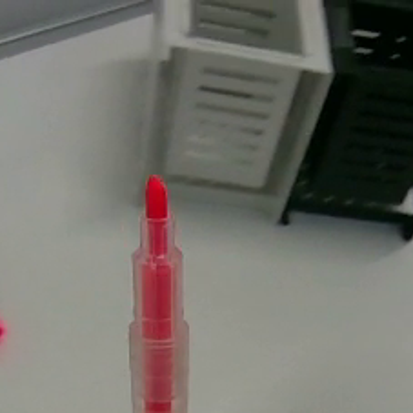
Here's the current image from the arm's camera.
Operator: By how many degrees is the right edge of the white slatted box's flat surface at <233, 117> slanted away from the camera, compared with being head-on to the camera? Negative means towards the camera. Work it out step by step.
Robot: Normal (right, down, forward): x=-0.02, y=0.74, z=-0.67
Result: 0
